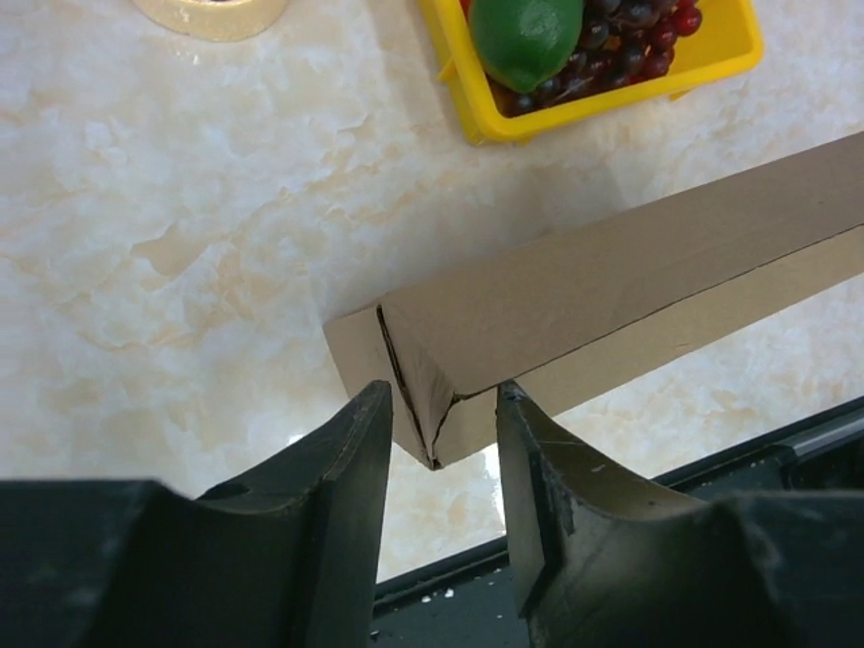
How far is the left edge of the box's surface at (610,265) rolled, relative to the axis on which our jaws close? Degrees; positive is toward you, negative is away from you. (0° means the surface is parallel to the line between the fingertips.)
-2

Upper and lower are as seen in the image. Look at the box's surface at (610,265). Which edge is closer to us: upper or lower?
Lower.

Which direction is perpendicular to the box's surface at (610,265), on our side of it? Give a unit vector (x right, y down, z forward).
x=-0.05, y=-0.74, z=-0.67

